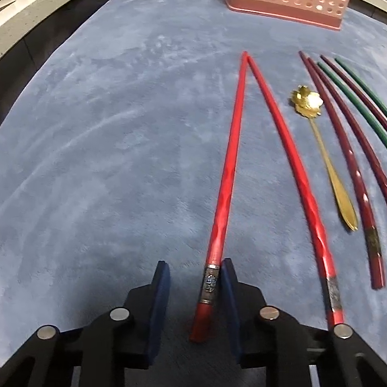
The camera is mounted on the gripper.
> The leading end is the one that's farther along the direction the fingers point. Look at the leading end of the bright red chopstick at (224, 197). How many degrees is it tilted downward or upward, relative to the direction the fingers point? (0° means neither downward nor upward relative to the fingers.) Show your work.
Ends: upper (245, 51); lower (196, 342)
Axis, lower to upper (right, down, forward): [0.20, -0.87, 0.45]
Fingers: [-0.01, -0.23, 0.97]
Result: up by 50°
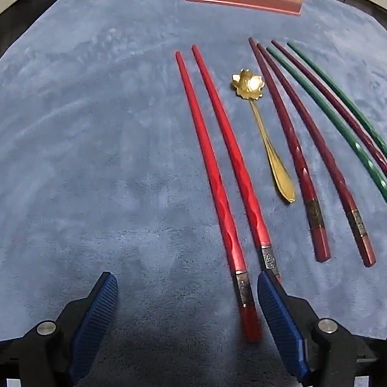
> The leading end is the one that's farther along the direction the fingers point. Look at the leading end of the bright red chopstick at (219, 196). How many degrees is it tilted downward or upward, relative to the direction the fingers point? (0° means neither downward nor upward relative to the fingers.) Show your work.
Ends: upper (177, 51); lower (254, 343)
Axis, lower to upper (right, down, forward): [-0.19, -0.87, 0.45]
Fingers: [-0.04, -0.23, 0.97]
Result: up by 49°
